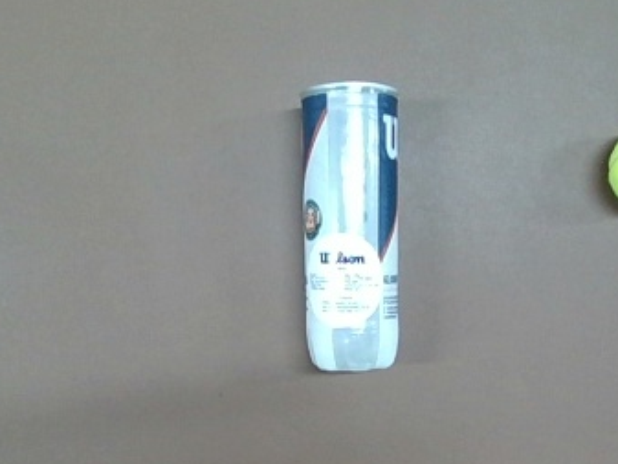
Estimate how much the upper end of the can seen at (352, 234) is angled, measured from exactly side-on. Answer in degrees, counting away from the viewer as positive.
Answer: 1
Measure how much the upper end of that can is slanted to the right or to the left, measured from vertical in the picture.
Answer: 1 degree to the right
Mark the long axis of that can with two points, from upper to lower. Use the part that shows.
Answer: (354, 83) and (351, 371)
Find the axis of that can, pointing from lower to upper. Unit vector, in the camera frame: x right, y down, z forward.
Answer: [0.01, -1.00, 0.02]
